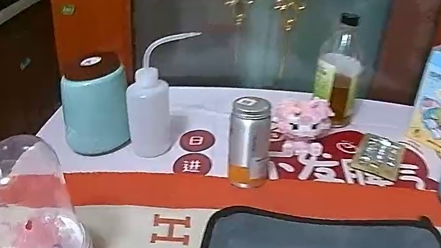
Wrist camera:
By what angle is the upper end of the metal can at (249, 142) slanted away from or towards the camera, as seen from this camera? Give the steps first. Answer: Ends: upper (253, 96); lower (246, 187)
Axis, lower to upper (right, down, forward): (0.03, -0.92, -0.40)
Result: Towards by 26°.
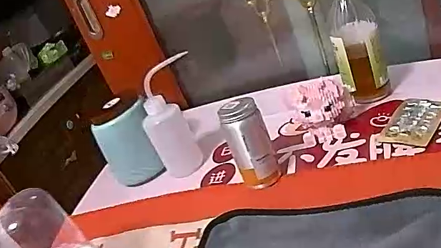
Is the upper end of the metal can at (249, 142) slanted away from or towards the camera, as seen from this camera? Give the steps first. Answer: Ends: upper (232, 99); lower (267, 186)
Axis, lower to upper (right, down, forward): (-0.38, -0.87, -0.30)
Result: Towards.
